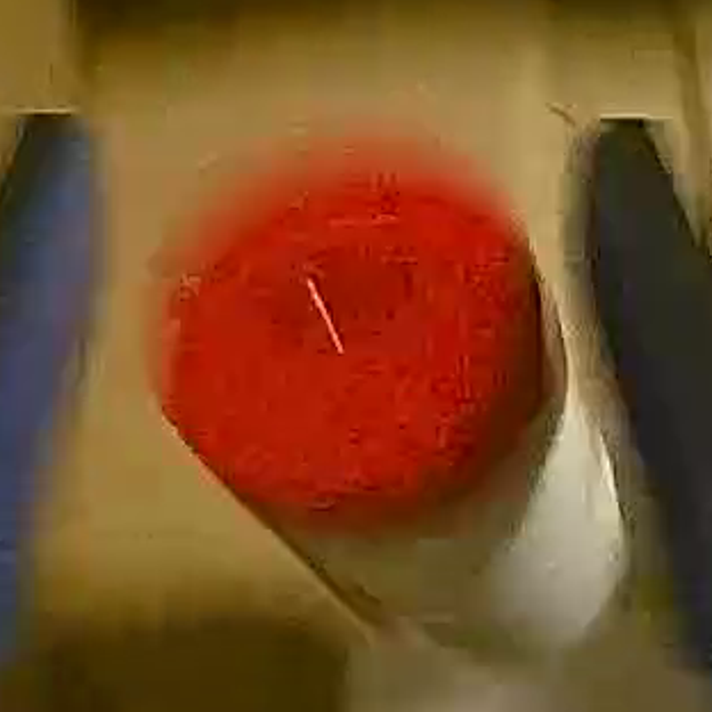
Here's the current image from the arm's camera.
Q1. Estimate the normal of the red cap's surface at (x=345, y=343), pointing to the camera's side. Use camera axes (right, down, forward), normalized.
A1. x=-0.15, y=-0.24, z=-0.96

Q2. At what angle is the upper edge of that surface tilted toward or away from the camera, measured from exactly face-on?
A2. 14° away from the camera

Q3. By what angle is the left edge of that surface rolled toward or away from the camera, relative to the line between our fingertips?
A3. 10° away from the camera

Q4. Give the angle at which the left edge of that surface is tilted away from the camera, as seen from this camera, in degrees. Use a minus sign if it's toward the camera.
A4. 9

